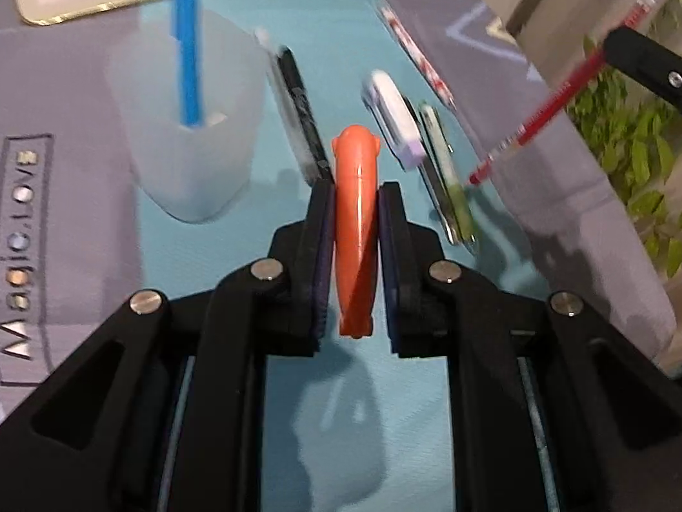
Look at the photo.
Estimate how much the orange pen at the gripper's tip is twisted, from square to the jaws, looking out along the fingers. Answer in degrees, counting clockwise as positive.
-1

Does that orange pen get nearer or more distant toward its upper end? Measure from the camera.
more distant

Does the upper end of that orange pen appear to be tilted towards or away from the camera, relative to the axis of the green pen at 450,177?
towards the camera

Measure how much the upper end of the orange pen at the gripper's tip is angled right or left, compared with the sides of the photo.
left by 1 degree

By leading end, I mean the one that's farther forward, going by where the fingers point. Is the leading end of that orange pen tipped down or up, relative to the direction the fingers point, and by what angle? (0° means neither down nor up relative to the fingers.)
up by 46 degrees

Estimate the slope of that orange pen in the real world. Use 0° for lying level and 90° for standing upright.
14 degrees

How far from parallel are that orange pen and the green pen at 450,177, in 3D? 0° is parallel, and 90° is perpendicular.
15 degrees

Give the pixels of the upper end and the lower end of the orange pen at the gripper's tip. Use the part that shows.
355,125 and 359,337

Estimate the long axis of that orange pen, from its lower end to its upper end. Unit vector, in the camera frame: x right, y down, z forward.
(0.00, -1.00, 0.09)

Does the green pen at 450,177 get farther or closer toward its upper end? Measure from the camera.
farther

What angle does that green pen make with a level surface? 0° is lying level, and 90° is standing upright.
0 degrees

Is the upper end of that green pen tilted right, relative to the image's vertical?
no

